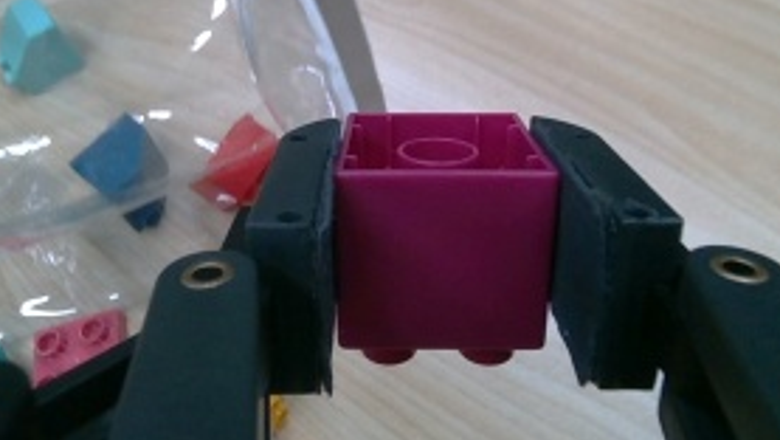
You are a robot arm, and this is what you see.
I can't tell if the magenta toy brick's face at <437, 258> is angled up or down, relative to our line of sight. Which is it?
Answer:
Down.
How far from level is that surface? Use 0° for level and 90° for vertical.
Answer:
48 deg.
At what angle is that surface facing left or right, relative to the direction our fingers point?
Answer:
2 deg left.
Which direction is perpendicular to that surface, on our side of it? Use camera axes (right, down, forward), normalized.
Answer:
x=-0.03, y=0.37, z=-0.93
